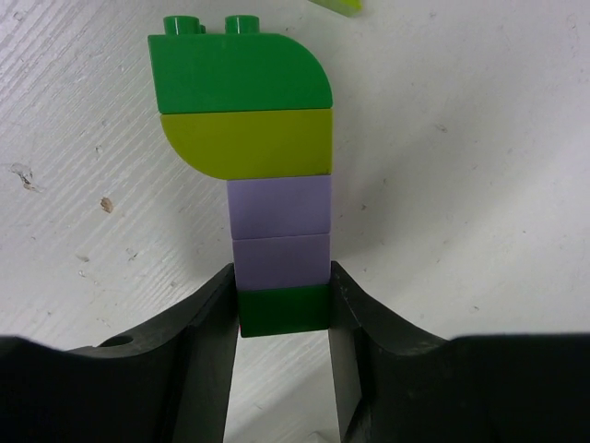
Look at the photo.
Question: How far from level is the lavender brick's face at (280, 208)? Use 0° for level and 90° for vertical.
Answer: 1°

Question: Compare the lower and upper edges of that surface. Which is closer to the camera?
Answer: upper

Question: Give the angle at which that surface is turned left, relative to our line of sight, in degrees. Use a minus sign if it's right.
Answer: -7

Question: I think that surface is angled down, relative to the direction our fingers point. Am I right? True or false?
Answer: false

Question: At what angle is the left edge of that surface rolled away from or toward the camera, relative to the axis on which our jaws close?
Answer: toward by 9°

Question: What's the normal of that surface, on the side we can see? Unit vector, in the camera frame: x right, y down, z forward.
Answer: (0.14, 0.35, -0.93)

